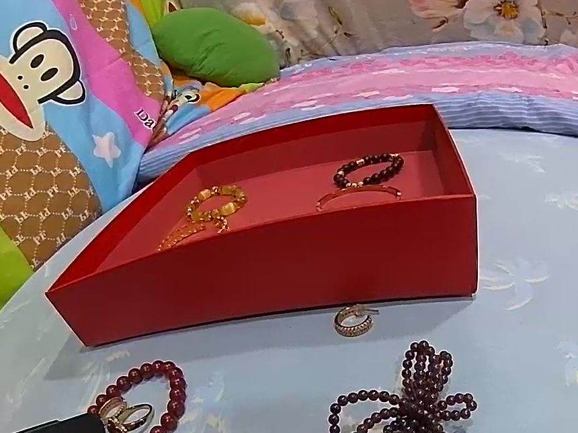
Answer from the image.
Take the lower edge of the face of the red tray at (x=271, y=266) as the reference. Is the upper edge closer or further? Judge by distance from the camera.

closer

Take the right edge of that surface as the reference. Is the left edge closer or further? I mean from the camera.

further

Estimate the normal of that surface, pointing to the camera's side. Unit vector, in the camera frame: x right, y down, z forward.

x=-0.19, y=0.46, z=-0.87

